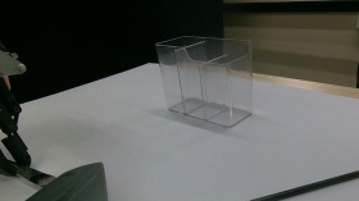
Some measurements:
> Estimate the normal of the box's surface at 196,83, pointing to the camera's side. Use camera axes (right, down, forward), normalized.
x=-0.71, y=0.36, z=-0.60
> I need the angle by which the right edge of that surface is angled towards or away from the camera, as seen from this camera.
46 degrees towards the camera
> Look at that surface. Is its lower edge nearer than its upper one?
Nope
